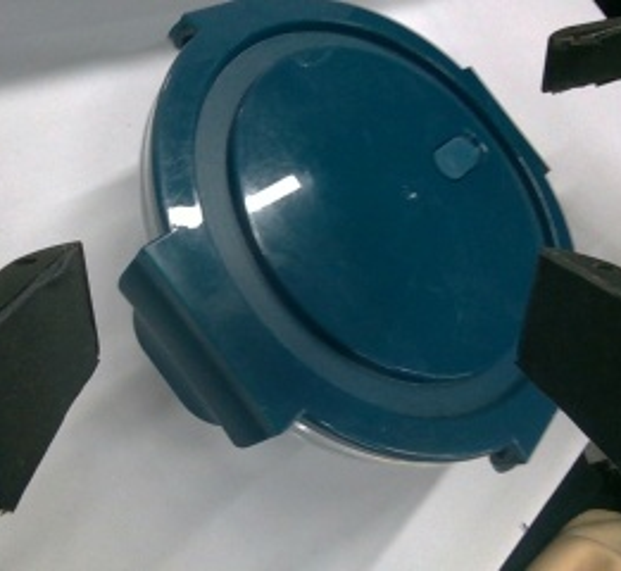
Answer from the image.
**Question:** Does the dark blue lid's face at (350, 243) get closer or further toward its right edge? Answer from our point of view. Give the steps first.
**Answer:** Normal (right, down, forward): [0.48, -0.34, -0.81]
Result: further

